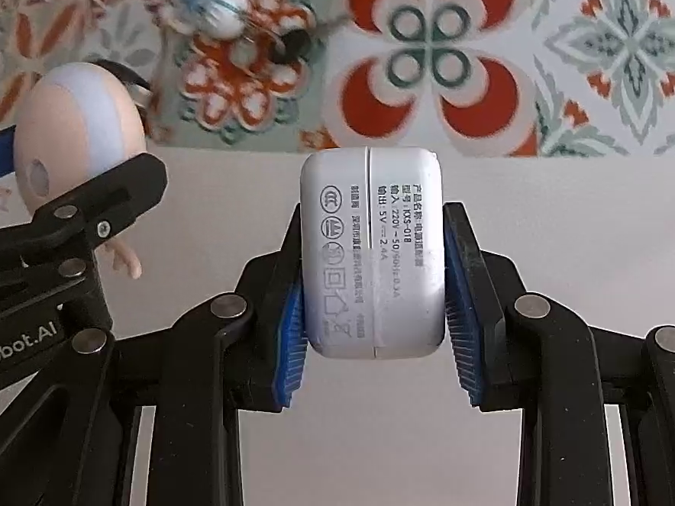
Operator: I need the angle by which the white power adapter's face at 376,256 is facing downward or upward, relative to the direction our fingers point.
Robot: Up by 28°
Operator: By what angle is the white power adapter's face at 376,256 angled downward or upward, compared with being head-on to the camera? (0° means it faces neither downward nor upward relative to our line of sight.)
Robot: Down by 6°
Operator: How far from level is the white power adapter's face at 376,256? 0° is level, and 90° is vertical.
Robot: 12°
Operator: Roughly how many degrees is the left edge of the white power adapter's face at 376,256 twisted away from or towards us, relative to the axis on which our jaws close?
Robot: Away by 1°
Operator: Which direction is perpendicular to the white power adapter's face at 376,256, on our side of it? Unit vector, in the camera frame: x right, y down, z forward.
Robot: [-0.10, 0.09, -0.99]
